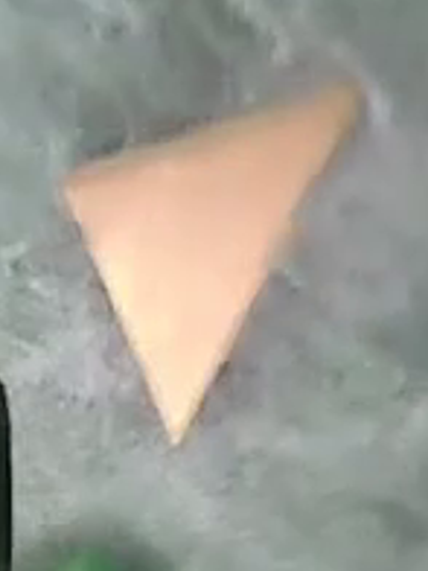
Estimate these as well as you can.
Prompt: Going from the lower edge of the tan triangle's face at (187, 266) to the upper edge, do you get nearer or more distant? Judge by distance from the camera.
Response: nearer

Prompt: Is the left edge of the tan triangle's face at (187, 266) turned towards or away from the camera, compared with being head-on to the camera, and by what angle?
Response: 4 degrees away

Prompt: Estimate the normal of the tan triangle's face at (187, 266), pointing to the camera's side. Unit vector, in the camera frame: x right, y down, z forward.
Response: [-0.04, 0.17, -0.98]

